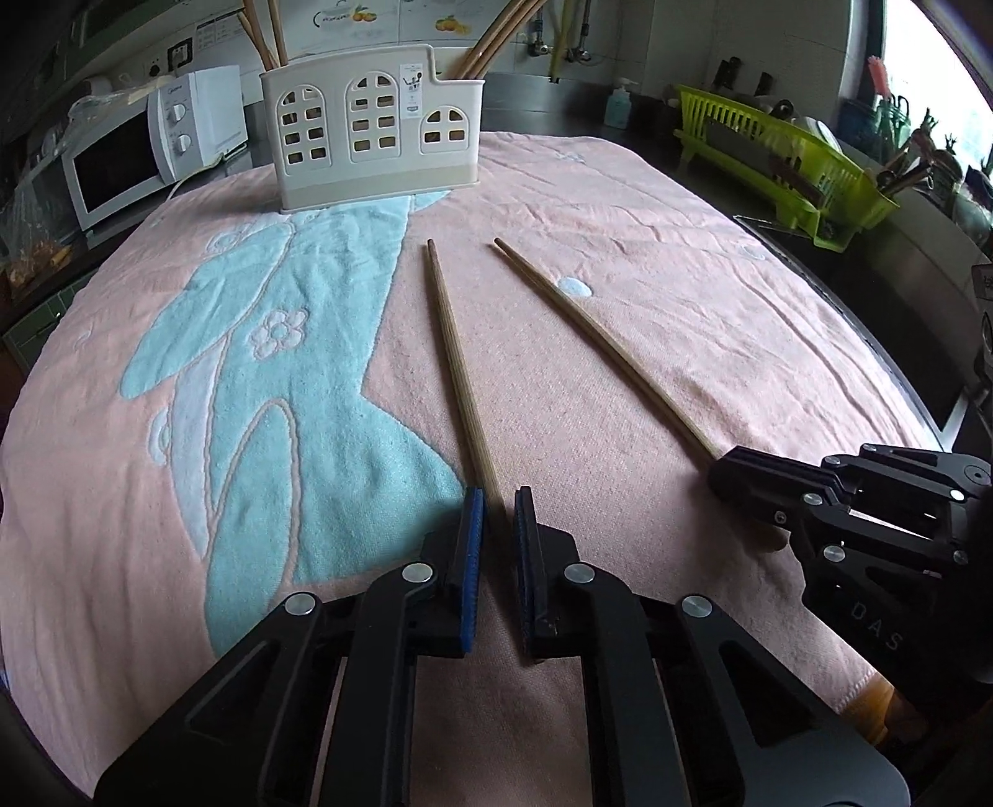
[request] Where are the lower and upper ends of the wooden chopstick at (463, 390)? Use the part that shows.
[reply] (503, 540) and (428, 240)
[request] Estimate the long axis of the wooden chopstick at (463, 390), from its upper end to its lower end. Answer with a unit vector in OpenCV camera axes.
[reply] [0.24, 0.77, -0.59]
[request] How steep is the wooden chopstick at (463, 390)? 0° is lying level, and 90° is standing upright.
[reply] 0°
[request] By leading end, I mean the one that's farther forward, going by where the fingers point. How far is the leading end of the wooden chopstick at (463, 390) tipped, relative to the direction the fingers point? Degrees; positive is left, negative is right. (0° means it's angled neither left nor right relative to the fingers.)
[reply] 17
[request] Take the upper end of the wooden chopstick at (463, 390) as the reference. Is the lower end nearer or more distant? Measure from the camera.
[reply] nearer
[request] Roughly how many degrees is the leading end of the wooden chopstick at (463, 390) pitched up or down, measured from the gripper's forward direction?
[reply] 37° up
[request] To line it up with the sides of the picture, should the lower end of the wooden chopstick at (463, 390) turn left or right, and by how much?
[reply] turn it 14° left
